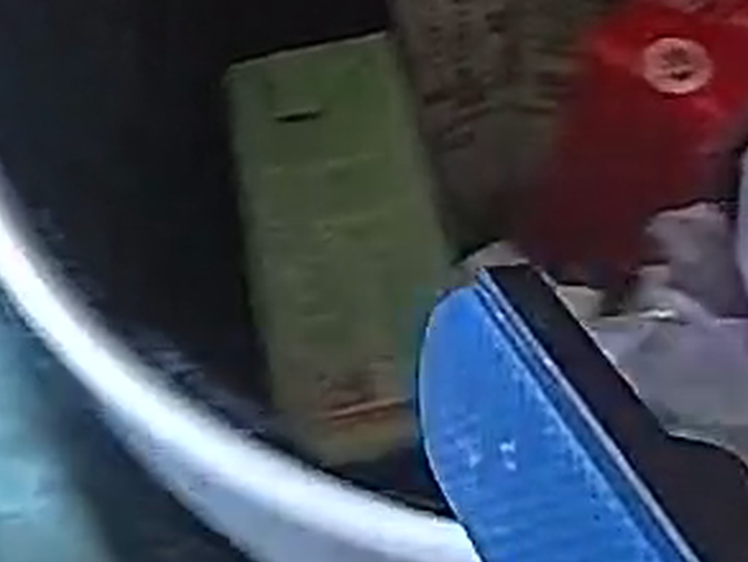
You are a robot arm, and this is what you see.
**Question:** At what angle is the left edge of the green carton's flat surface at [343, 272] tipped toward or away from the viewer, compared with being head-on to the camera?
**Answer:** Away from the viewer by 2 degrees.

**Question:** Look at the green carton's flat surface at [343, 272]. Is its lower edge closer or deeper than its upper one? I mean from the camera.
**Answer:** Closer.

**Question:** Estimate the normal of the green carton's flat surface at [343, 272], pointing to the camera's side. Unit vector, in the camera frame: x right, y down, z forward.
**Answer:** (-0.01, -0.57, -0.82)

